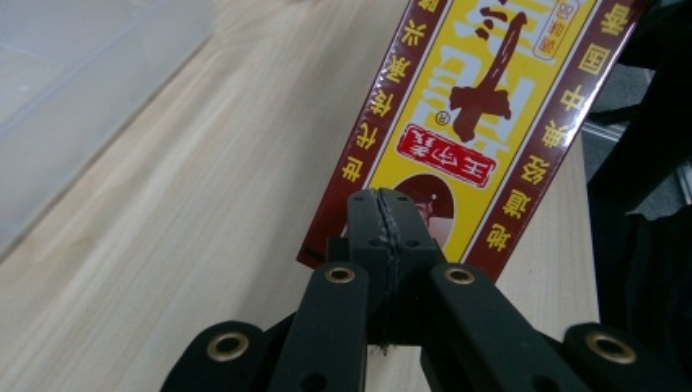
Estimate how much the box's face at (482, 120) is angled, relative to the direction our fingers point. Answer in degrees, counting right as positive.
-12
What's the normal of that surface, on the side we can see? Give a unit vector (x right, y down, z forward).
(-0.20, 0.14, -0.97)
